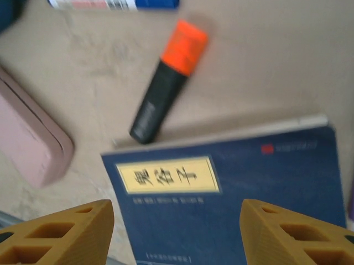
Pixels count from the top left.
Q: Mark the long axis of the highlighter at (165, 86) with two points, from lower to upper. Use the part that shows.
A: (136, 141) and (197, 26)
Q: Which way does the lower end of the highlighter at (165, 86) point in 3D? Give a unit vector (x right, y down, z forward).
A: [-0.47, 0.79, 0.40]
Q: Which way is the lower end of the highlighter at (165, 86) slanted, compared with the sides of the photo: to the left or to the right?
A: Left.
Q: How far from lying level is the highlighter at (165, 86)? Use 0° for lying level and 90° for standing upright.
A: 2 degrees.
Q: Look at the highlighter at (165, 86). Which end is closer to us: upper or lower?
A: Upper.
